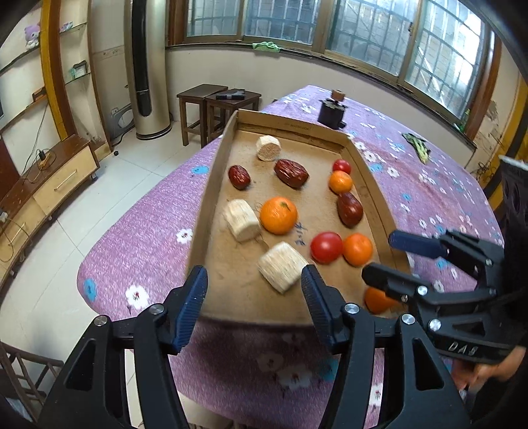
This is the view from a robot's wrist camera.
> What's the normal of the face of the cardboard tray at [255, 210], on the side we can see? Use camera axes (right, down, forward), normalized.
(0.20, -0.63, -0.75)
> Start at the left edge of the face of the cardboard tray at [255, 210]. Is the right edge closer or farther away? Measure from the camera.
farther away
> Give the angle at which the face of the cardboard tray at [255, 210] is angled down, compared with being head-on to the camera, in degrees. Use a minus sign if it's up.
-41
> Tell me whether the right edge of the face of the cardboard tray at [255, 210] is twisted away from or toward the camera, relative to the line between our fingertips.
away
